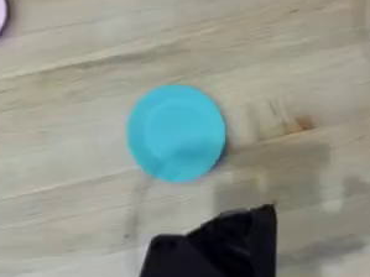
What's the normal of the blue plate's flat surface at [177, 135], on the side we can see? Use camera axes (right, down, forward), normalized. [-0.17, -0.10, -0.98]
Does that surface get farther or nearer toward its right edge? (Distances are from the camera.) Nearer
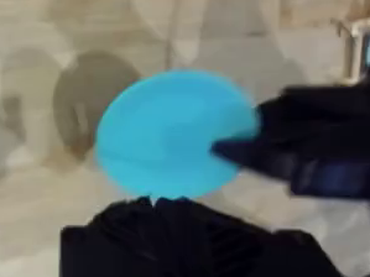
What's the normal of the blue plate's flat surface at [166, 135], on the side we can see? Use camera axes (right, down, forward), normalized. [0.12, 0.50, -0.86]
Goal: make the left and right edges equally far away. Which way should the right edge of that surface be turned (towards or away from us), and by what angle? Turn it towards us by 6 degrees
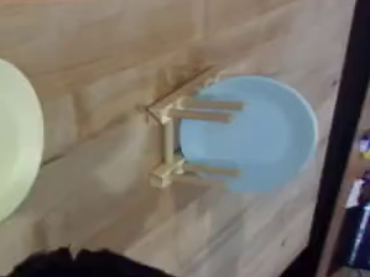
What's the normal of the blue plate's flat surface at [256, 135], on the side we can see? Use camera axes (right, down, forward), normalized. [-0.32, 0.36, -0.87]
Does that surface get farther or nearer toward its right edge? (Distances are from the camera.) Nearer
